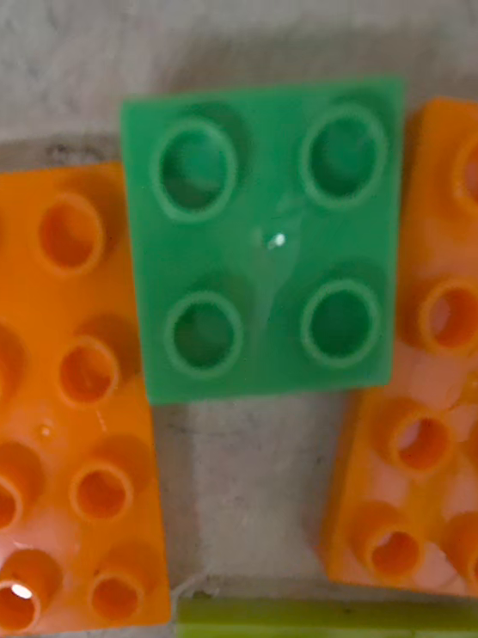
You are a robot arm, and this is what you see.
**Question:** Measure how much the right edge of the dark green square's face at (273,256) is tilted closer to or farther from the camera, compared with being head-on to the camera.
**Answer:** 7° farther

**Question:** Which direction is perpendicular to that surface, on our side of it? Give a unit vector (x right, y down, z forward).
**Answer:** (0.06, 0.06, -1.00)

